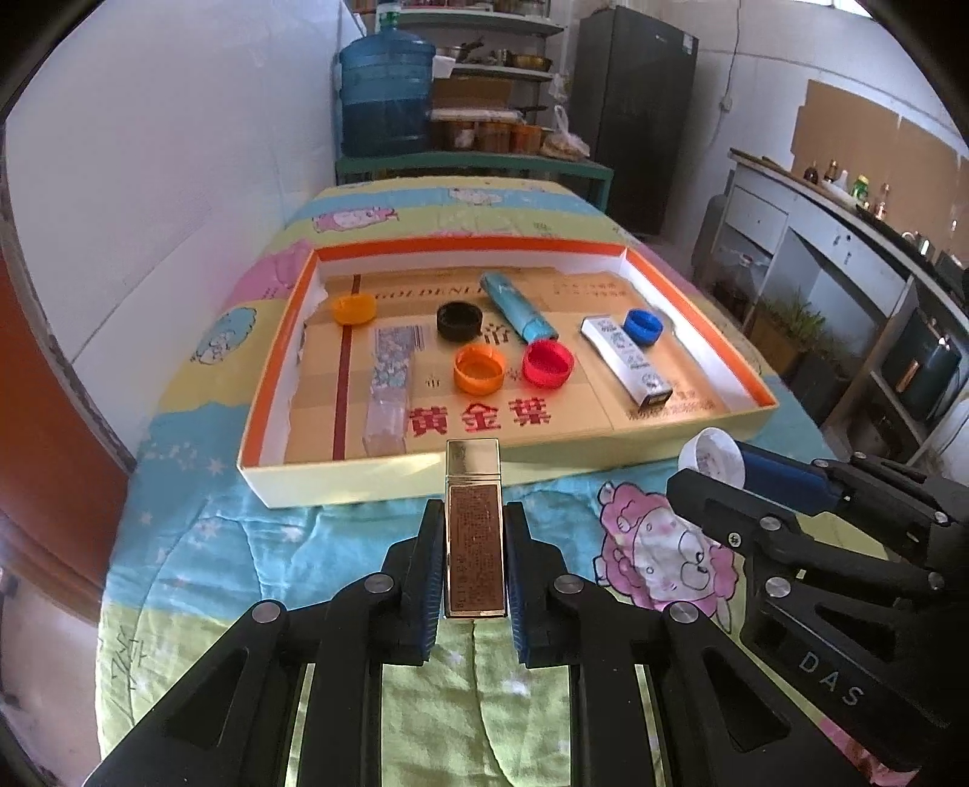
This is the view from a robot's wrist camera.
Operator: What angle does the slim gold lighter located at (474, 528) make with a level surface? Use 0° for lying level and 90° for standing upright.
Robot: 11°.
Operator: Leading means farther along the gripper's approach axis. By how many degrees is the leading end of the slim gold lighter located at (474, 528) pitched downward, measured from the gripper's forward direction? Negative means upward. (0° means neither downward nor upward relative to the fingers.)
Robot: -44
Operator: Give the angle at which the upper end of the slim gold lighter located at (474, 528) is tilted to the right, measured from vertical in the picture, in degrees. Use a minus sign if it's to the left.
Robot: -4
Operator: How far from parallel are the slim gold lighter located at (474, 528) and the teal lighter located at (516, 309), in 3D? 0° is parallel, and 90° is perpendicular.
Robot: 22°.
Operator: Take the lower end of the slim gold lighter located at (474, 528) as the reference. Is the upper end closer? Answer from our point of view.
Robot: No.
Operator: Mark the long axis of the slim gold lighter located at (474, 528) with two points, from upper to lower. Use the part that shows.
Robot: (468, 439) and (480, 617)
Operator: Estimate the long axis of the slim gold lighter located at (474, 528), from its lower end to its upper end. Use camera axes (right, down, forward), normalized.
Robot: (-0.08, -0.82, 0.56)
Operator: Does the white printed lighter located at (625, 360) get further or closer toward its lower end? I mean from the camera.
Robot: Closer.
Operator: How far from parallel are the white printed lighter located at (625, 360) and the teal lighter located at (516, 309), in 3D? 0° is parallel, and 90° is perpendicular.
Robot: 7°.
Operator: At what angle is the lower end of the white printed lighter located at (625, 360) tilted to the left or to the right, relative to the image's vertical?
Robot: 38° to the right.
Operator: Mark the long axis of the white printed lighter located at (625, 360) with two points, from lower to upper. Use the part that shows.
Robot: (660, 407) and (589, 315)
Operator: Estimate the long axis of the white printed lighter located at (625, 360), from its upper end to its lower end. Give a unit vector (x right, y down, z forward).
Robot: (0.32, 0.72, -0.62)
